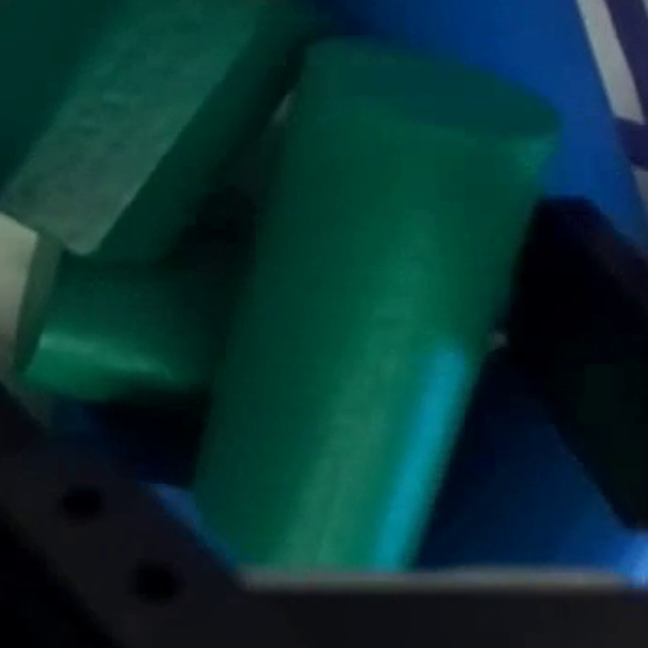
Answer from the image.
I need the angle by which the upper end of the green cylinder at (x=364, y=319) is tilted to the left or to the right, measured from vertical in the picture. 18 degrees to the right
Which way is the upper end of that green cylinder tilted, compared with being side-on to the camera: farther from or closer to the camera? Closer to the camera
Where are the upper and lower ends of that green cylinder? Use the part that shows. (x=448, y=64) and (x=279, y=579)
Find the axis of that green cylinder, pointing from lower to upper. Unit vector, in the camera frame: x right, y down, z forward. (0.29, -0.89, -0.34)
